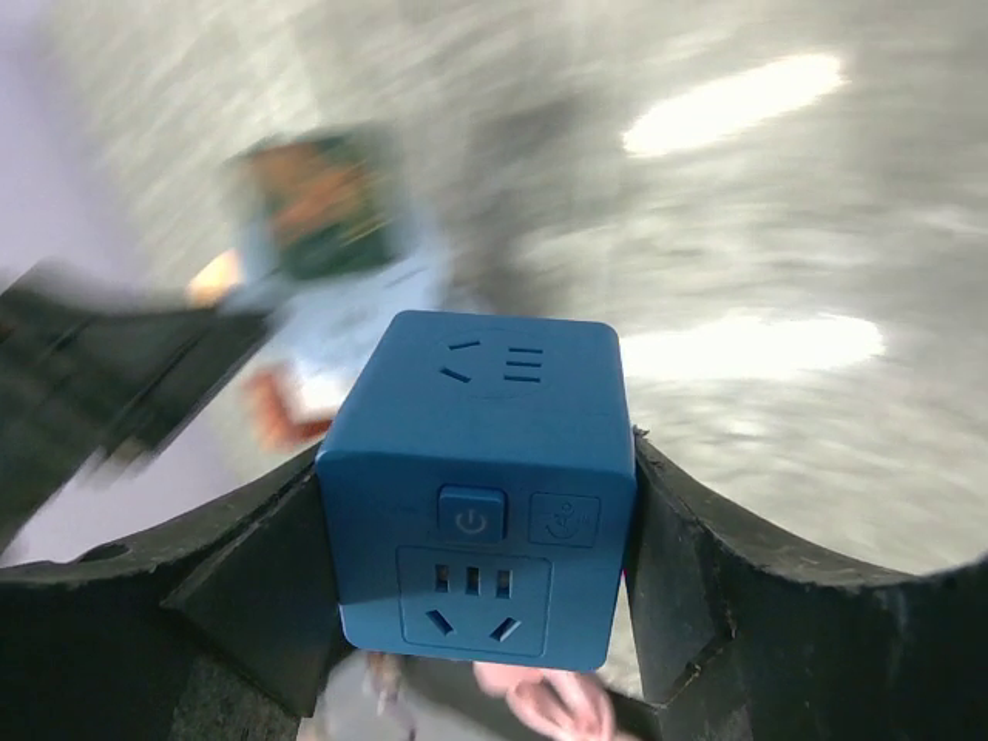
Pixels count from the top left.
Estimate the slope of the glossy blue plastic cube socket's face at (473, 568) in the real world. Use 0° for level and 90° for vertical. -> 34°.
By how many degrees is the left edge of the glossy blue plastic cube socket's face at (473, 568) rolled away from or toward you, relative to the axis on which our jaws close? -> Away from me by 6°.
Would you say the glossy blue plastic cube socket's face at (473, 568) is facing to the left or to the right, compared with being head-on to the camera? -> To the left.
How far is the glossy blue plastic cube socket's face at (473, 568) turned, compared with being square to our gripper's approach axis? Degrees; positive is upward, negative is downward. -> 25
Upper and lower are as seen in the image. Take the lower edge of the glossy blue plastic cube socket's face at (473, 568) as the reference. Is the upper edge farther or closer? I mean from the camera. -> Closer.
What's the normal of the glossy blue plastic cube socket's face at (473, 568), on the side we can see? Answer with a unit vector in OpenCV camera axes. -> [-0.14, 0.43, -0.89]
